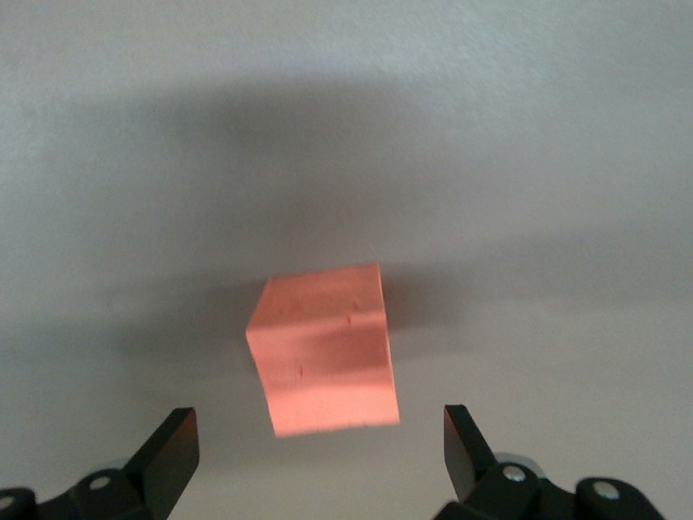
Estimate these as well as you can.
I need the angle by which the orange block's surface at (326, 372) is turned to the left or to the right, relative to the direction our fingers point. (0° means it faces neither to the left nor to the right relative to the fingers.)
3° left
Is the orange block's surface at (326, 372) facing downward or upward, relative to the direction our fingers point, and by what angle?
14° down
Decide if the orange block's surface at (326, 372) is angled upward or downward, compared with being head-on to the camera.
down
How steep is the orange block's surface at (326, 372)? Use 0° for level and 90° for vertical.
2°
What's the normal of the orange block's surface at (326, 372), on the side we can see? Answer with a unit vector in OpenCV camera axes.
(-0.04, 0.35, -0.94)
